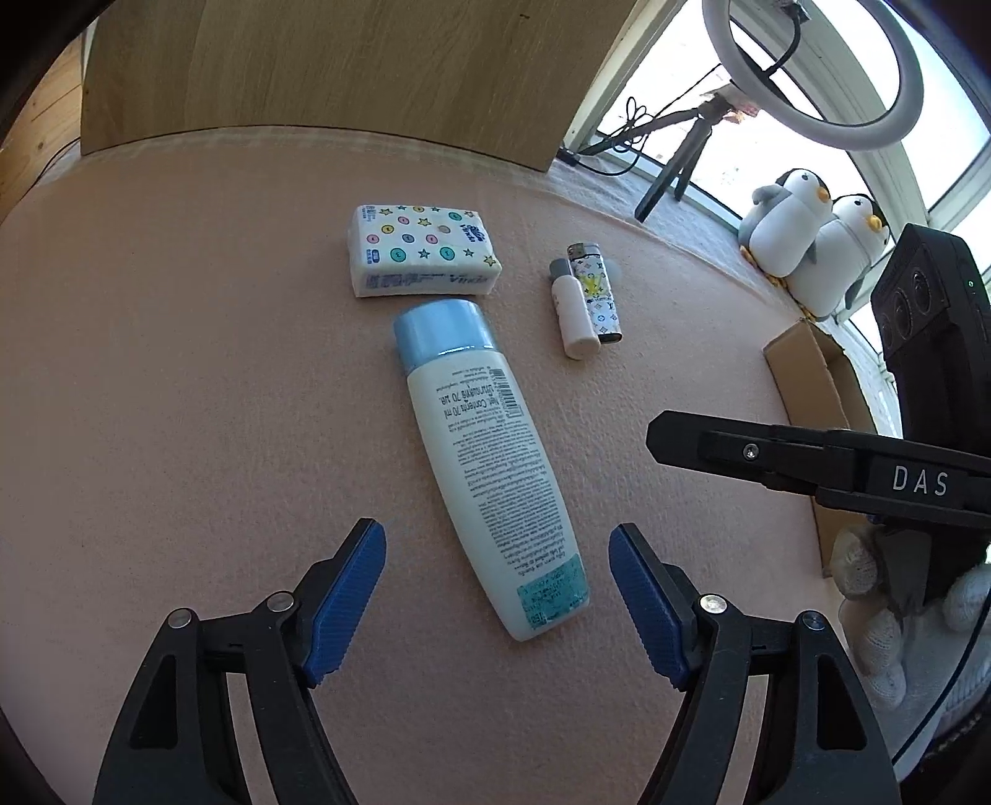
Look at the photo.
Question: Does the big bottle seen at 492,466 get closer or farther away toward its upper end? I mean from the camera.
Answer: Farther away

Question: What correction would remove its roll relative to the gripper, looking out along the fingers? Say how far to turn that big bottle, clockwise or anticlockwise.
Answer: Turn it clockwise by 23°

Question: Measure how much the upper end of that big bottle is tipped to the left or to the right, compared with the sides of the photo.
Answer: To the left by 20°

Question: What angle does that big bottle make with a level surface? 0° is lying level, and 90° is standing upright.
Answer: 4°

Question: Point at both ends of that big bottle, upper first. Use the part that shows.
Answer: 434,299 and 554,631

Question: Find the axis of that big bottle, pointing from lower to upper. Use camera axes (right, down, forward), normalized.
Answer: x=-0.34, y=-0.90, z=0.27

